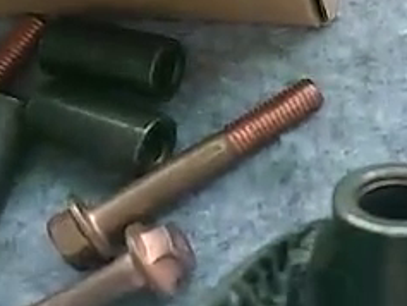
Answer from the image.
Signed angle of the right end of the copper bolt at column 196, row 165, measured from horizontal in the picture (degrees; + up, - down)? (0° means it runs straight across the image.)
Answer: 32
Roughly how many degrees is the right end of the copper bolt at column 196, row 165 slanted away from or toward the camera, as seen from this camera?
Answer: 3 degrees away
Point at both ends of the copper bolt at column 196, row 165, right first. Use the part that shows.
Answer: column 318, row 88 and column 59, row 252
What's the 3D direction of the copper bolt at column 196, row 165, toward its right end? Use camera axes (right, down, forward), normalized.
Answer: [0.84, -0.54, 0.07]
